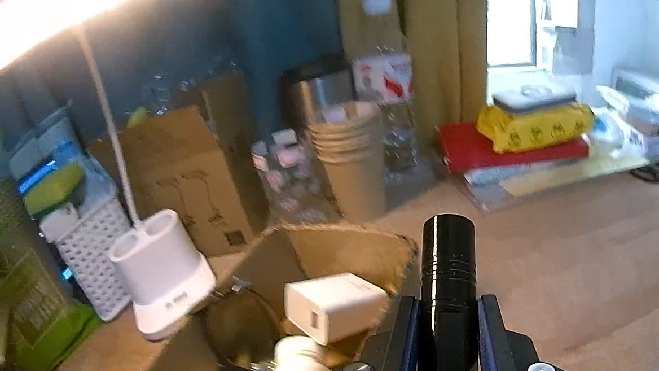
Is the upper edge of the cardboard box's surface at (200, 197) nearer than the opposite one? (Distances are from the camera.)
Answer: Yes.
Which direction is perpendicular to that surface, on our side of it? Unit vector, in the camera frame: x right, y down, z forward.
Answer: (-0.04, 0.47, -0.88)
